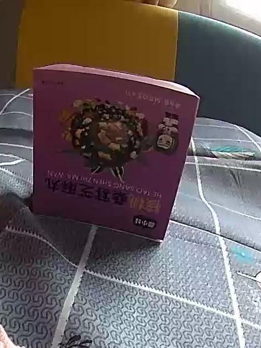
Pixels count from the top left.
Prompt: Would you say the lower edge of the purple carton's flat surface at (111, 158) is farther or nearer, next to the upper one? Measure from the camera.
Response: farther

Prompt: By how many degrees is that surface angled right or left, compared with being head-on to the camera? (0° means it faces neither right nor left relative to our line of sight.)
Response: left by 5°

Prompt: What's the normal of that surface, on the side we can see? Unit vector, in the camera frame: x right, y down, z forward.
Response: [-0.05, 0.34, -0.94]

